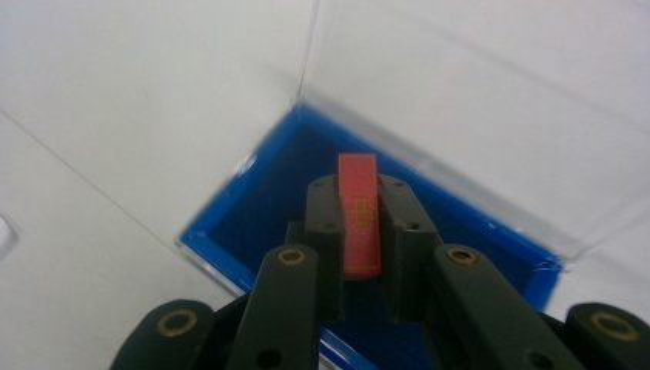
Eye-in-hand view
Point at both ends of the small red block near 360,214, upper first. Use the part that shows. 356,152 and 364,279
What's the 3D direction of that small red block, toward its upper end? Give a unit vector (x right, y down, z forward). [-0.02, -0.92, 0.40]
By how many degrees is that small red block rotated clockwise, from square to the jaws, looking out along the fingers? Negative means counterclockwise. -2
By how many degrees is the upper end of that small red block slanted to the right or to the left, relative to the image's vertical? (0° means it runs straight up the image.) To the left by 3°.
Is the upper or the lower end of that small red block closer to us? The lower end.
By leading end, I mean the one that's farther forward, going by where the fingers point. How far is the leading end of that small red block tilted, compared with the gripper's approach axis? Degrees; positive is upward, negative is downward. 49
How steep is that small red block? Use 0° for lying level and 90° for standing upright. 2°.
